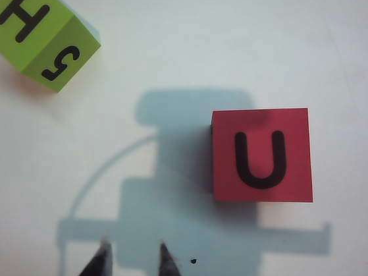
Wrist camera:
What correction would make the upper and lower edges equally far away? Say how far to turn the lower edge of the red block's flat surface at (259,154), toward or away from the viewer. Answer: turn it 4° away from the viewer
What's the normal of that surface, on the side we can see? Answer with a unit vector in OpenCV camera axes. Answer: (-0.05, -0.11, -0.99)
